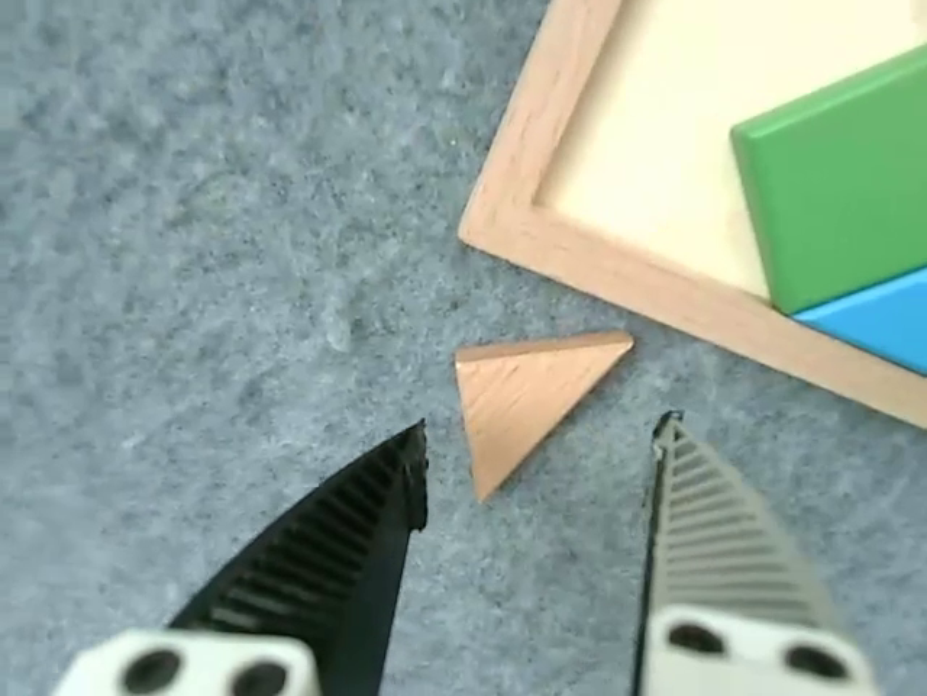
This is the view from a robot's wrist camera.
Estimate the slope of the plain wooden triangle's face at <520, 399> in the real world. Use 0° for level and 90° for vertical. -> 1 degree.
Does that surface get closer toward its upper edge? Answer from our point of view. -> Yes.
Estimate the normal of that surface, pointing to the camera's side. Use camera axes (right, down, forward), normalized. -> (-0.04, 0.44, -0.90)
